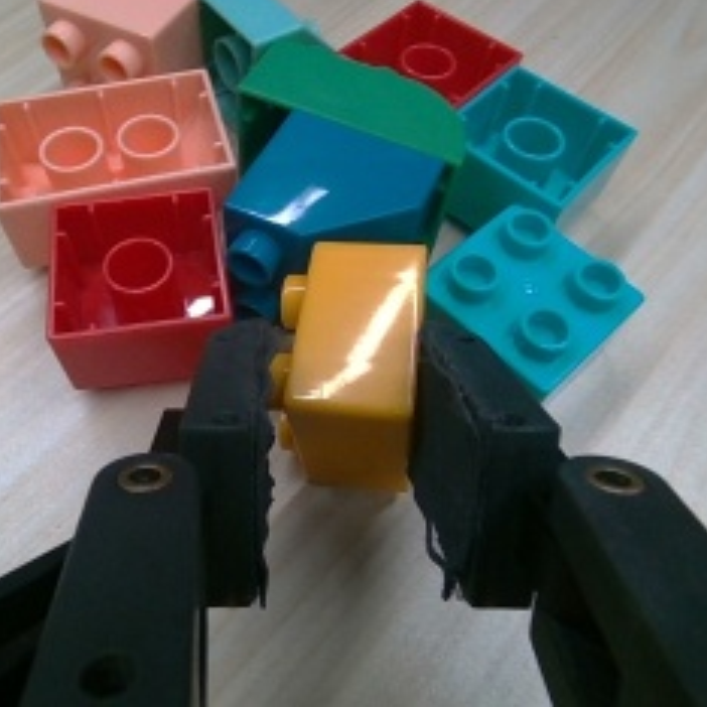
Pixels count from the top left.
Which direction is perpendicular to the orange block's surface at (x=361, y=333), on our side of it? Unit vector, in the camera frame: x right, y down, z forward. (0.05, -0.34, -0.94)
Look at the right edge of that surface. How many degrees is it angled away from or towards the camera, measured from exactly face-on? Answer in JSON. {"direction": "away", "degrees": 4}
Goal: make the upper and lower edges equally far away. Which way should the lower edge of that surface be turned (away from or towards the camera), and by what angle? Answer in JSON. {"turn": "away", "degrees": 22}
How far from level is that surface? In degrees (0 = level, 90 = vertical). 11°
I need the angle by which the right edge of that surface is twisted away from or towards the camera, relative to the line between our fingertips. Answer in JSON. {"direction": "towards", "degrees": 3}
